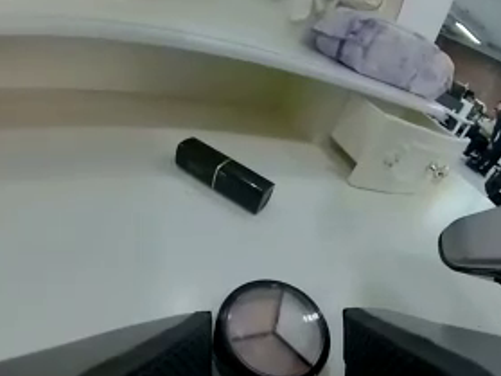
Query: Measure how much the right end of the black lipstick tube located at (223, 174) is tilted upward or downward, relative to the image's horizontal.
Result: down by 31 degrees
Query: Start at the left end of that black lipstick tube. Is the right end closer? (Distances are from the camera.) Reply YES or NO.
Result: YES
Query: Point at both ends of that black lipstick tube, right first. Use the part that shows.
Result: (267, 202) and (177, 146)
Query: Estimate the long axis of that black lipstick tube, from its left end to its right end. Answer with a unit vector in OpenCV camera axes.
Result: (0.83, 0.50, -0.25)
